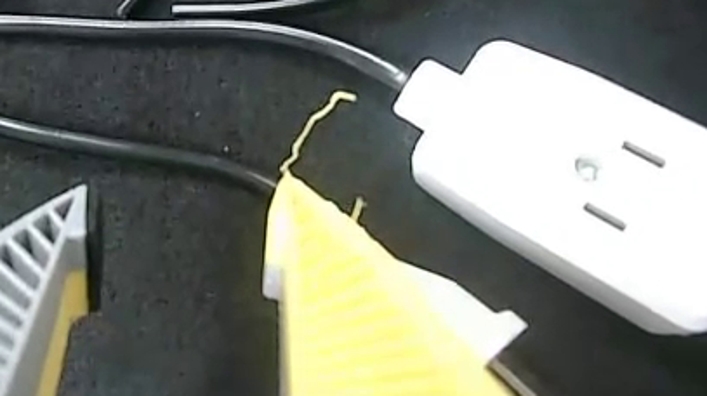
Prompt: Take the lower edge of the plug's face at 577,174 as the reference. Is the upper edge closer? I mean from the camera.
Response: nope

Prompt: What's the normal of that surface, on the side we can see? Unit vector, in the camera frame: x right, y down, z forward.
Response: x=-0.03, y=-0.19, z=-0.98

